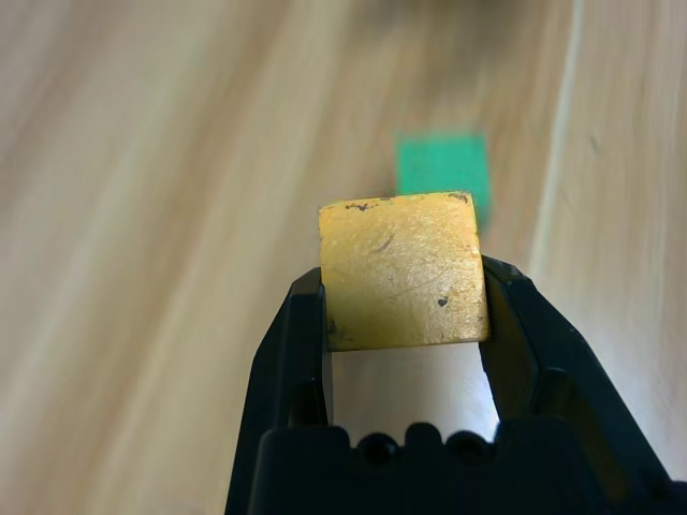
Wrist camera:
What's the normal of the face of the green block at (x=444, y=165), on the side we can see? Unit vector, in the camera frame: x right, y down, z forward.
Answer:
[-0.15, -0.31, -0.94]
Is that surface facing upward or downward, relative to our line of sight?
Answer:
upward
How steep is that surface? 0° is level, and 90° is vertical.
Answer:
2°
